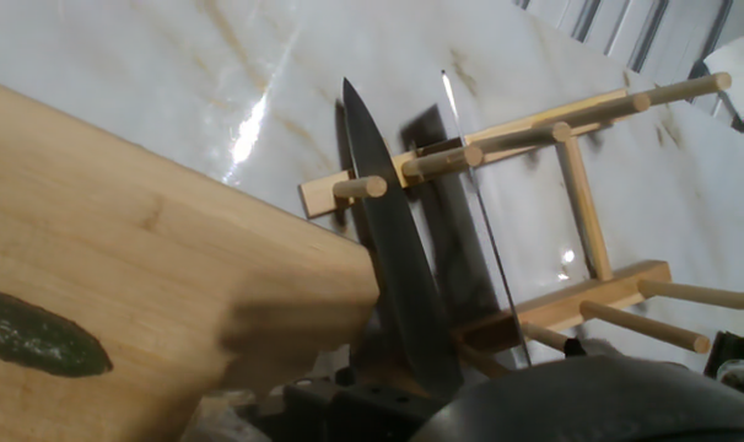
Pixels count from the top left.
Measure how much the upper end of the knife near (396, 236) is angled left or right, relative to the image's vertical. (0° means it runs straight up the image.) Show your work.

Ends: upper (347, 78); lower (446, 398)
Result: Left by 17 deg.

